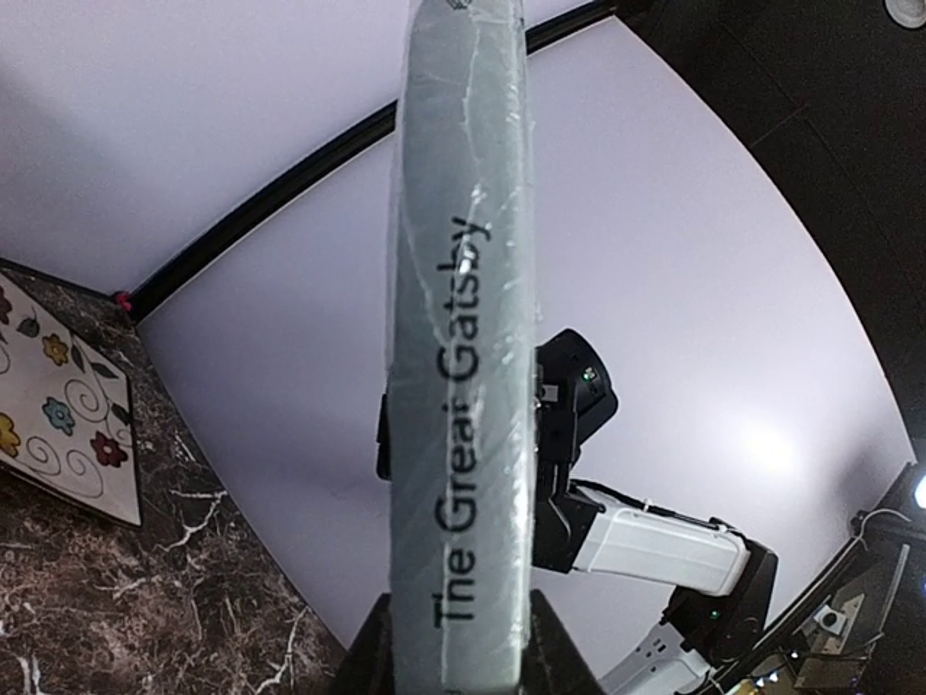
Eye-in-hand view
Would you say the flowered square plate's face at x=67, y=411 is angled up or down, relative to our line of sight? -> Up
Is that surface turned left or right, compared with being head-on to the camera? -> Right
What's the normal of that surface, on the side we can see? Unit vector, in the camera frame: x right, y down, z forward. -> [0.80, -0.59, 0.07]
